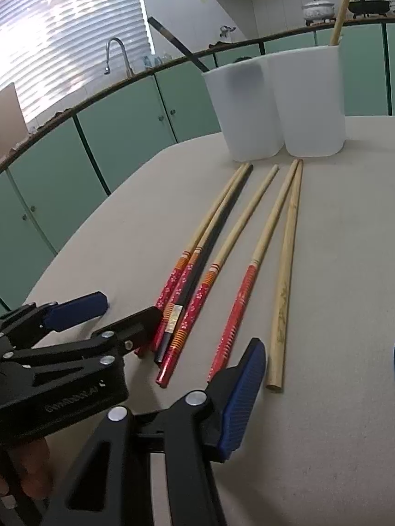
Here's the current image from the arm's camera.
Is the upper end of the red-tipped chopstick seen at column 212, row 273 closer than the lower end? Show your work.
Ends: upper column 278, row 166; lower column 159, row 386
Axis, lower to upper (right, down, forward): (0.44, -0.70, 0.56)
Result: no
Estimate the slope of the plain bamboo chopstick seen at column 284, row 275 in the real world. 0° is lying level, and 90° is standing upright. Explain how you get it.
Ends: lower column 274, row 390; upper column 300, row 160
Axis, upper to lower (right, down, forward): (-0.30, 0.70, -0.65)
Up: (-0.43, -0.71, -0.56)
Result: 0°
